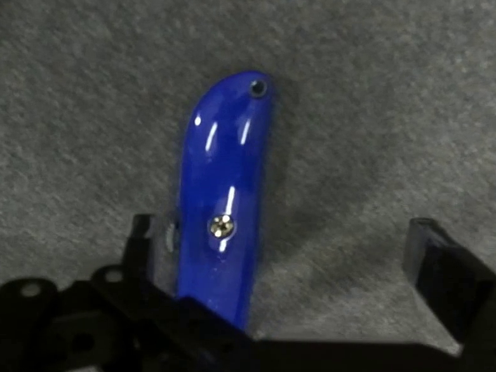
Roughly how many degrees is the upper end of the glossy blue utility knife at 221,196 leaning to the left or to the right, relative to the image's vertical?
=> Right by 4 degrees
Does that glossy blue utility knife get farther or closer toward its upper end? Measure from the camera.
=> Closer
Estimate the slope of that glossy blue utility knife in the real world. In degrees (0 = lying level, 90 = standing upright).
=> 3 degrees
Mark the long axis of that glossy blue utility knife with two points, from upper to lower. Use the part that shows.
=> 230,69 and 213,325
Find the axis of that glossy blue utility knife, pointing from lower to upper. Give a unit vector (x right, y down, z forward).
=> (0.08, -0.95, -0.29)
